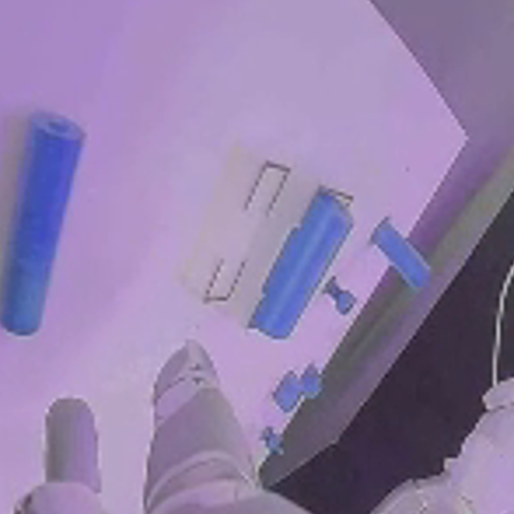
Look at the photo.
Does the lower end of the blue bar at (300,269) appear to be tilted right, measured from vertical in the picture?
No
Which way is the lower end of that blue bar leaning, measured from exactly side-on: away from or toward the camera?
Away from the camera
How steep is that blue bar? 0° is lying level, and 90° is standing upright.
1 degree
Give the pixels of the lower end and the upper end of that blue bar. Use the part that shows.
(264,335) and (336,201)
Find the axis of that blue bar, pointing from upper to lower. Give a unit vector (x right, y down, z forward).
[-0.48, 0.80, 0.35]
